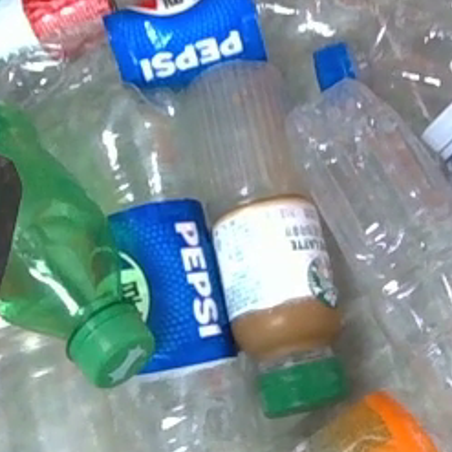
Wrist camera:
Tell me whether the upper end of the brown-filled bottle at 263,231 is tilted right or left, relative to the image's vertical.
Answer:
Left.
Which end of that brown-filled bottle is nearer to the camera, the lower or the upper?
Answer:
Lower.
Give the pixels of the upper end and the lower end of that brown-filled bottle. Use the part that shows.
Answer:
222,64 and 307,410
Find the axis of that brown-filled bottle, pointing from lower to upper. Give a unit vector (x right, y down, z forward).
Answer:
x=-0.22, y=-0.94, z=0.26
